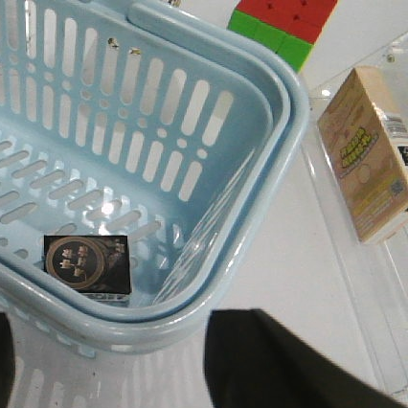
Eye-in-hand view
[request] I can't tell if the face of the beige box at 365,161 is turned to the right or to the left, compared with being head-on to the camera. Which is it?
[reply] left
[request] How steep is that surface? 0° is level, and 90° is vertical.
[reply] 90°
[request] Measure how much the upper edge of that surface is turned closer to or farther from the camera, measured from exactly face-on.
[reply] 4° farther
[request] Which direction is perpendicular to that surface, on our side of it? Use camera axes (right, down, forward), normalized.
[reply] x=-0.95, y=-0.01, z=-0.32
